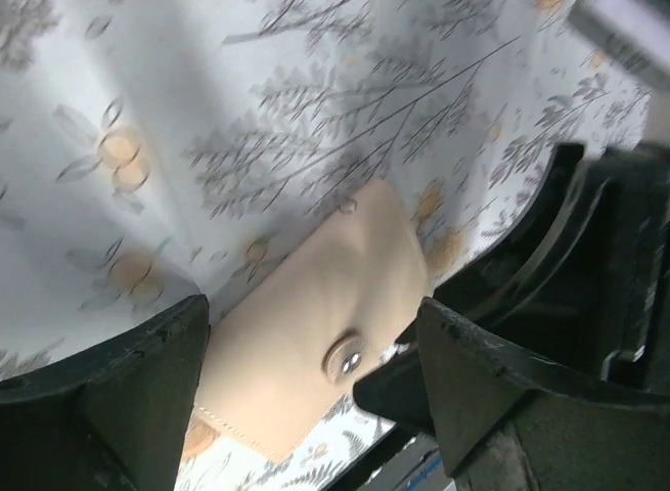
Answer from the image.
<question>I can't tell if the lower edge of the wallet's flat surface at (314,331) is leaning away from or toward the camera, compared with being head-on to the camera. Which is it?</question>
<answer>away from the camera</answer>
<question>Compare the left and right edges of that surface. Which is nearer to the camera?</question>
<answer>the left edge</answer>
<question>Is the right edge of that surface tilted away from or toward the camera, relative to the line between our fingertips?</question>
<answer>away from the camera</answer>
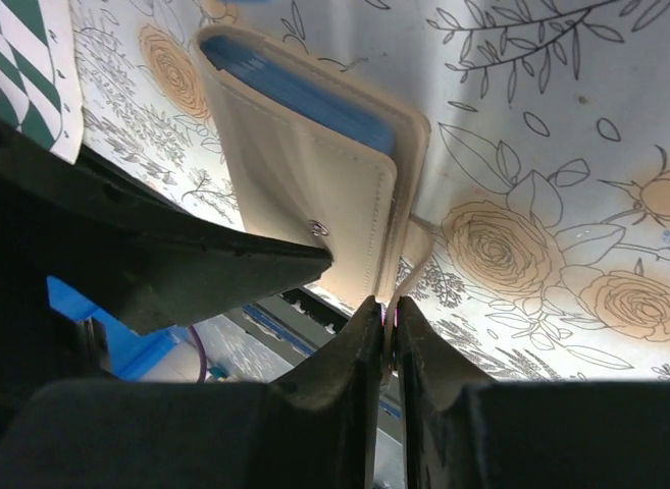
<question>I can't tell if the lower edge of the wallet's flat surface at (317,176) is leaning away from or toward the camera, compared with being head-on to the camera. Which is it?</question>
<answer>away from the camera</answer>
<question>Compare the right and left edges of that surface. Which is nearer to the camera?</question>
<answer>the right edge</answer>
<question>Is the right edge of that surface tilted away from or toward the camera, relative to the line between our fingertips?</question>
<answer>toward the camera</answer>
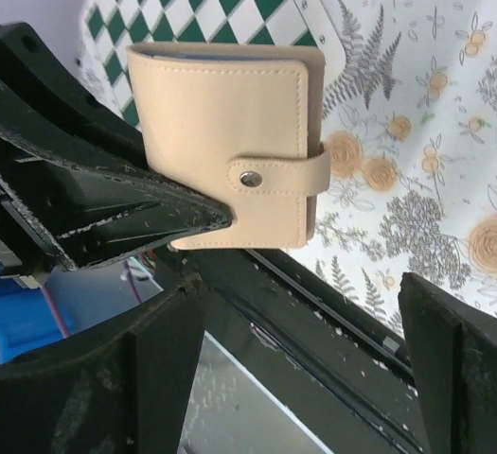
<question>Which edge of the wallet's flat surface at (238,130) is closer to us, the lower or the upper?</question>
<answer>the upper edge</answer>
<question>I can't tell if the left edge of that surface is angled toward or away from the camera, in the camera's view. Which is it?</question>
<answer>away from the camera</answer>
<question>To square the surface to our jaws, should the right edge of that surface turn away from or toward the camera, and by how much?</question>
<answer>turn it 4° away from the camera</answer>
